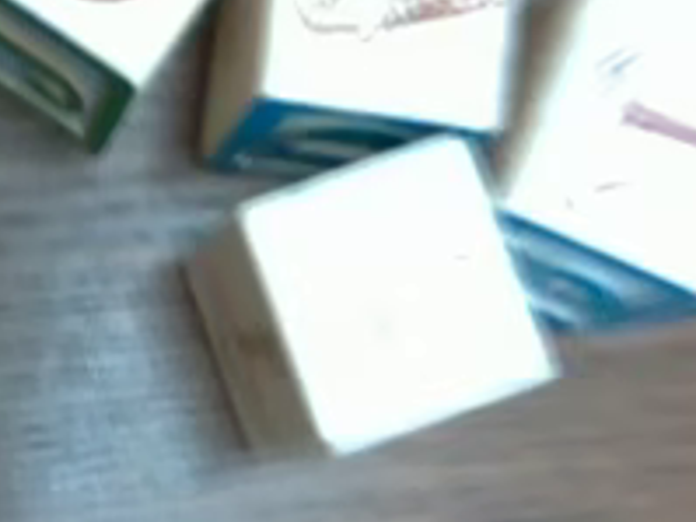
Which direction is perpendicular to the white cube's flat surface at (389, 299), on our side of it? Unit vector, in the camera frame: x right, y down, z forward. (0.35, -0.18, -0.92)
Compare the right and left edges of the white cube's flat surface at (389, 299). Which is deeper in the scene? right
